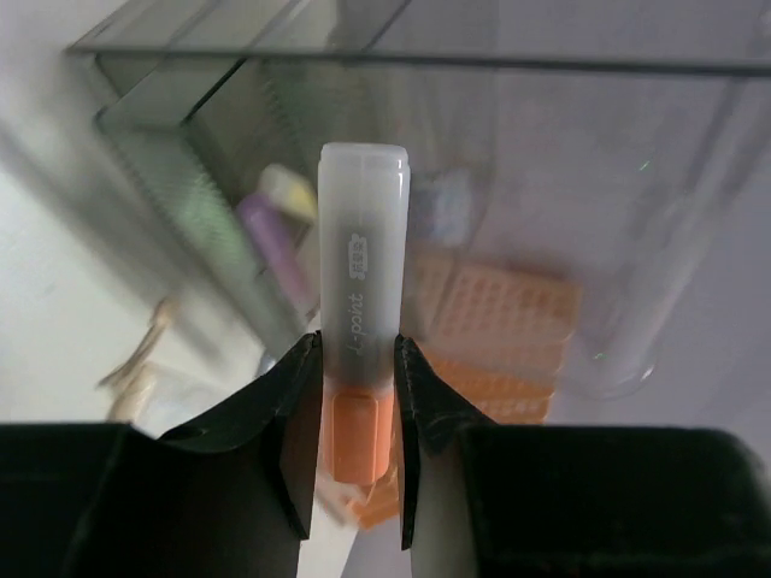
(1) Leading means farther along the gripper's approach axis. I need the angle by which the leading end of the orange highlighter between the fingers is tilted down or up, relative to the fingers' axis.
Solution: Up by 63 degrees.
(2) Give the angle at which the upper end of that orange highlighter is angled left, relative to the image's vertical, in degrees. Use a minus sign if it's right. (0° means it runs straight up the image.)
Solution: -2
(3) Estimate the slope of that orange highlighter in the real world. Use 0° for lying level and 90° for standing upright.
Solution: 0 degrees.
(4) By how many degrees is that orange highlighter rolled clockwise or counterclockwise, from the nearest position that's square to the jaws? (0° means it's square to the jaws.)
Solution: Clockwise by 3 degrees.
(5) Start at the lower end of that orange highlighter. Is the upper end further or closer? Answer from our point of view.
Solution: Closer.
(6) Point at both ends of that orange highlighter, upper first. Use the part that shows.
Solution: (364, 143) and (354, 484)
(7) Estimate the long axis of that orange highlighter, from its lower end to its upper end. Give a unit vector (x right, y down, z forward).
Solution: x=0.05, y=-0.92, z=-0.39
